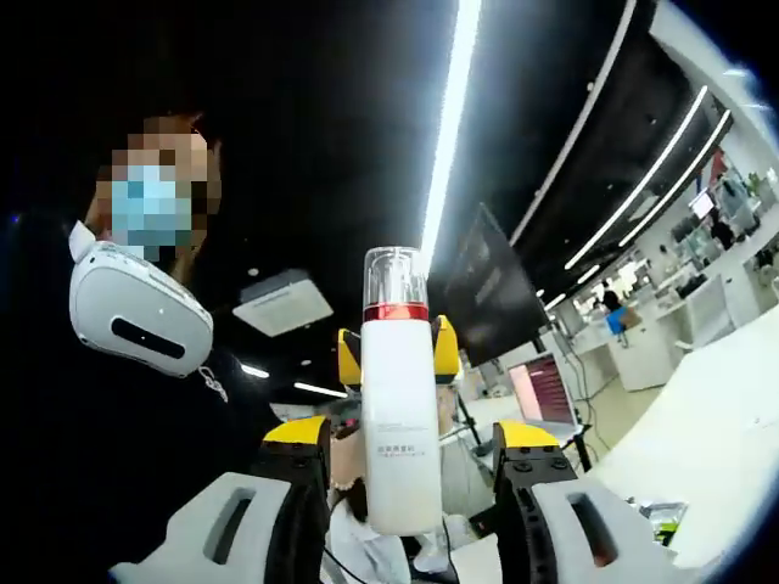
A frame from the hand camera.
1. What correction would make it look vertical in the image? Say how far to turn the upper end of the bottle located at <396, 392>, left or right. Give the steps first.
Ends: upper <395, 247>; lower <401, 535>
Result: Turn it right by 1 degree
